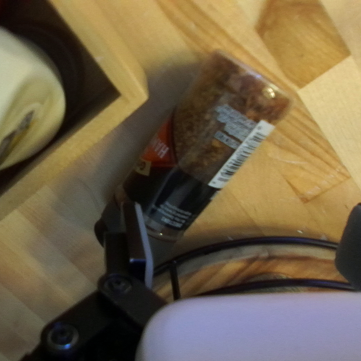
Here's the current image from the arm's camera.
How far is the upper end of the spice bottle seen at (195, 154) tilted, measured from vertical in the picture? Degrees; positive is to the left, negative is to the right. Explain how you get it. Ends: upper (260, 73); lower (138, 226)
Result: -39
